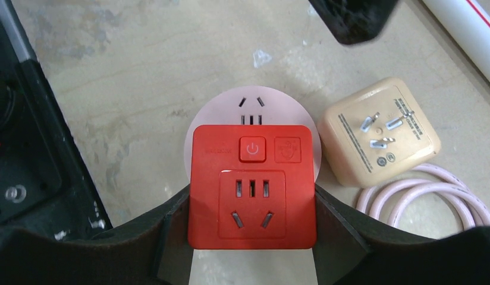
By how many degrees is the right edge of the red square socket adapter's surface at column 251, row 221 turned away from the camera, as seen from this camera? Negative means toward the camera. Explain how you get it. Normal (right, down, forward): [-0.04, -0.24, -0.97]
Result: -1
